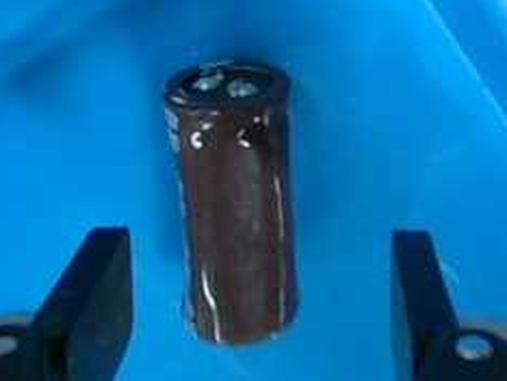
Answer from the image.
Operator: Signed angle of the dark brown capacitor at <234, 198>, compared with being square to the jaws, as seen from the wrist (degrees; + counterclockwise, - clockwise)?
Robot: 1
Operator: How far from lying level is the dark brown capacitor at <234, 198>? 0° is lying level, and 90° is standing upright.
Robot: 1 deg.
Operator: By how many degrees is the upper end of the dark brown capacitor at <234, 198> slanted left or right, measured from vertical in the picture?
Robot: 4 deg left.
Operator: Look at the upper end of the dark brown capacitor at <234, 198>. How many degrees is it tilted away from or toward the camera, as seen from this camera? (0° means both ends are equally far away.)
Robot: 30 deg toward.
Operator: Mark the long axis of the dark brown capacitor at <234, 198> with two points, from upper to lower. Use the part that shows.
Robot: <225, 61> and <244, 345>
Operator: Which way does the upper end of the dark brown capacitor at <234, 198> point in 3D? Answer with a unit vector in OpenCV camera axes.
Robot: [-0.06, -0.88, -0.48]
